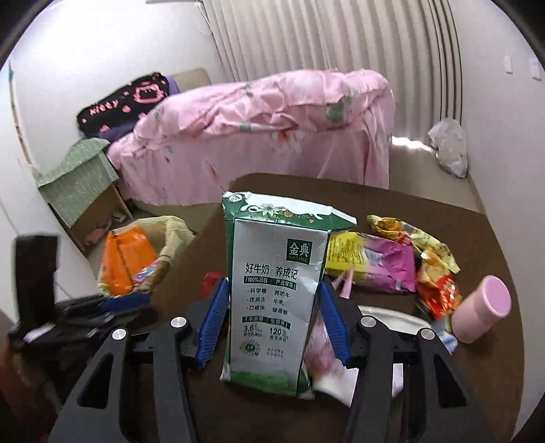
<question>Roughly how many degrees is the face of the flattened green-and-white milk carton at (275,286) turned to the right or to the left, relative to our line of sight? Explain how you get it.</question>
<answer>Normal (right, down, forward): [-0.07, 0.05, -1.00]
Result: To the left by 4 degrees</answer>
